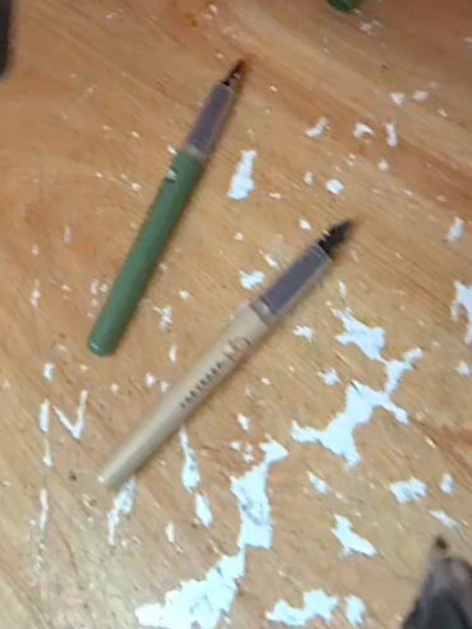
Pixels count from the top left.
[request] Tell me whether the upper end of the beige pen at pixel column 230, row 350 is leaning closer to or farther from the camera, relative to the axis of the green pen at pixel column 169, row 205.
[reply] closer
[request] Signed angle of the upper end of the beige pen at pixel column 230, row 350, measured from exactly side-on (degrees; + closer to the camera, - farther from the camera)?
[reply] 7
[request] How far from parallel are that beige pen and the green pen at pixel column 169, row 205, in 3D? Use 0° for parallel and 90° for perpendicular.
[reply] 21 degrees
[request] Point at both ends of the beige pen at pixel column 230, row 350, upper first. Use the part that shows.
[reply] column 351, row 222 and column 103, row 484
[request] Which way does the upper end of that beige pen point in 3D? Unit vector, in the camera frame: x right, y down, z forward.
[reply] x=0.72, y=-0.69, z=-0.09
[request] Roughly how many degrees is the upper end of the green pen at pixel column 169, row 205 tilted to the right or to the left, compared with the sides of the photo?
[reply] right by 26 degrees
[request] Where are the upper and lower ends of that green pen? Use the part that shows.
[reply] column 241, row 59 and column 95, row 354
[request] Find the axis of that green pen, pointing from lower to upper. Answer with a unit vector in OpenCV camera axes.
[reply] x=0.45, y=-0.89, z=0.07
